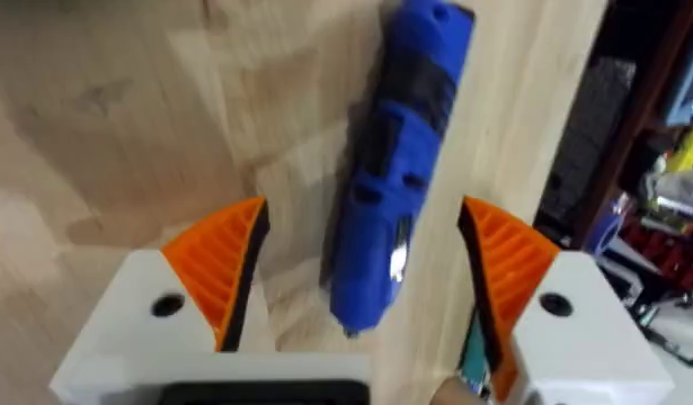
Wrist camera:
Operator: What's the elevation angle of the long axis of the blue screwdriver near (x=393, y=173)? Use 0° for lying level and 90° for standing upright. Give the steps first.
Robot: Ends: lower (x=345, y=334); upper (x=444, y=0)
Axis, upper to lower (right, down, forward): (-0.25, 0.92, 0.29)
Up: (0.59, 0.50, -0.64)
Result: 7 degrees.
